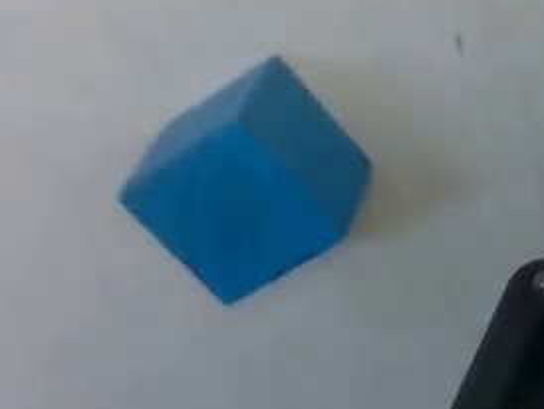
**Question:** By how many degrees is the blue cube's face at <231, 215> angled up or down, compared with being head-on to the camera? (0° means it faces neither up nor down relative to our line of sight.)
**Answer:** Down by 32°.

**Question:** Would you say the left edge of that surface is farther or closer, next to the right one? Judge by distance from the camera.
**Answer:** Farther.

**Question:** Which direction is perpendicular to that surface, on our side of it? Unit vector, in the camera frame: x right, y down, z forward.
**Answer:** [-0.25, 0.50, -0.83]

